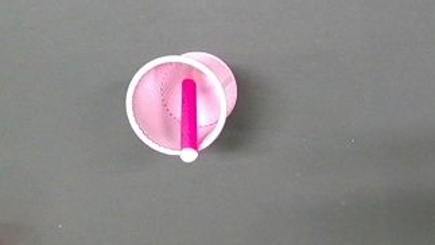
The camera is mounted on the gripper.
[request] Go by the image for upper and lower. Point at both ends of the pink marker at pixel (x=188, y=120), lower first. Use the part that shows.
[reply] (x=189, y=162) and (x=188, y=78)
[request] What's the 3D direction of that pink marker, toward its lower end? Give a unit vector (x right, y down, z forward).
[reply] [0.04, 0.74, -0.67]
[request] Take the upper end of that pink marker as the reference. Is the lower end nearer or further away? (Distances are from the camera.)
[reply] nearer
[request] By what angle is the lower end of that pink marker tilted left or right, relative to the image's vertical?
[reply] 0°
